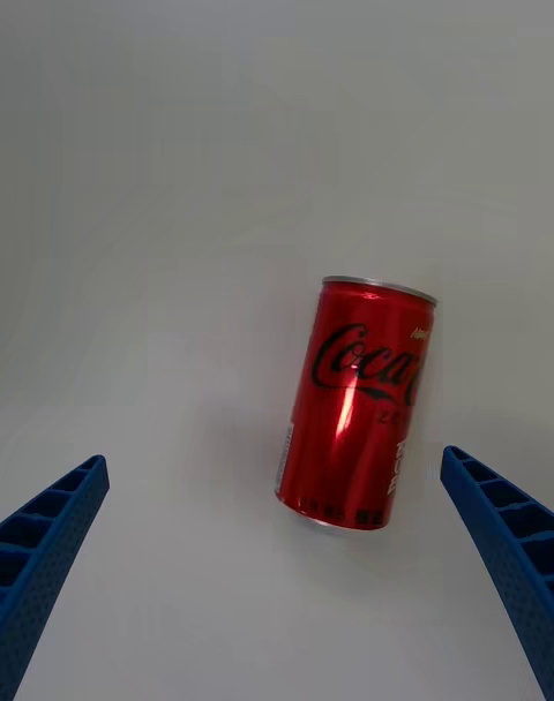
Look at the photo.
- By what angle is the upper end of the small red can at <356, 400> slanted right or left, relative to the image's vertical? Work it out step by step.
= Ends: upper <377, 281>; lower <332, 525>
Result: 11 degrees right.
